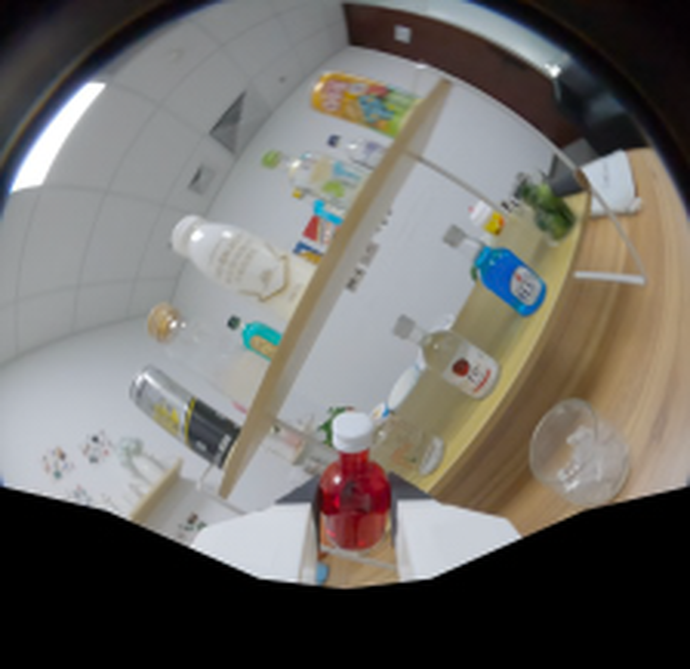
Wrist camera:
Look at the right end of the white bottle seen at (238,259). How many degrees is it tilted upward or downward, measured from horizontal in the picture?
down by 25°
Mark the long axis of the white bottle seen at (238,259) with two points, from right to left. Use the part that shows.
(303,291) and (173,230)
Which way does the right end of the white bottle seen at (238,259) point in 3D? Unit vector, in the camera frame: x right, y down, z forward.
[0.89, 0.46, -0.04]
